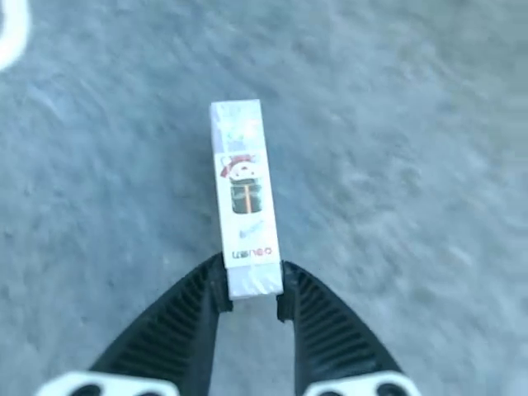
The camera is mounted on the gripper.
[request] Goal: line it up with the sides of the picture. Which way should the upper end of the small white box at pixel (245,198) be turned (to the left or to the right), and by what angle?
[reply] Turn it 7 deg to the right.
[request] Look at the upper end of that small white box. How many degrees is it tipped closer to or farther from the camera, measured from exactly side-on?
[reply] 1 deg farther from the camera.
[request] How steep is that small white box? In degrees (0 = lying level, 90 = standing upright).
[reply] 0 deg.
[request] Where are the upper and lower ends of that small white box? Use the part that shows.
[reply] (232,100) and (257,296)
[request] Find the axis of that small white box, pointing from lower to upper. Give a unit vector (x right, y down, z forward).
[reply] [-0.13, -0.99, 0.01]
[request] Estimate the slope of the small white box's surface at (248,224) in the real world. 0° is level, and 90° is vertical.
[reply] 4 deg.
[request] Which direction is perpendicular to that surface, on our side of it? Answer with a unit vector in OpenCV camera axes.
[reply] [0.02, 0.00, -1.00]
